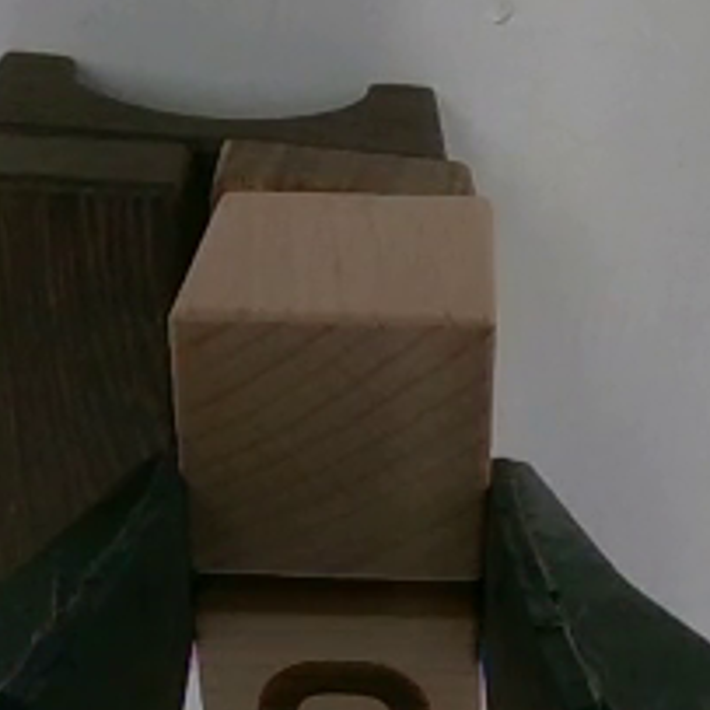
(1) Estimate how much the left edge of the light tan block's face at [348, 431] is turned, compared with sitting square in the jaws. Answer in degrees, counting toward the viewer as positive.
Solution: -1
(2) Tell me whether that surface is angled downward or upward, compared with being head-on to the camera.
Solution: Downward.
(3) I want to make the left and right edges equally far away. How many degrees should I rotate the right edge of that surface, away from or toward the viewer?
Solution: Turn it 4 deg away from the viewer.
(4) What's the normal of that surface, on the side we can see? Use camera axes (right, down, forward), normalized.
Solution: (-0.05, 0.48, -0.88)
